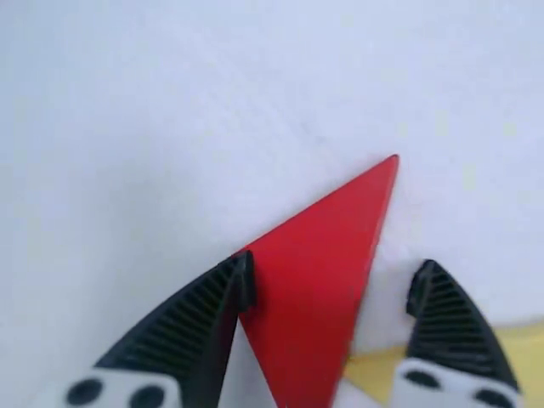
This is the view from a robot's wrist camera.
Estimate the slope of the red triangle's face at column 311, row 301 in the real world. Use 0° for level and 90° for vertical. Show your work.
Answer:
Normal (right, down, forward): [-0.41, 0.07, -0.91]
Up: [-0.33, 0.10, -0.94]
Result: 5 degrees
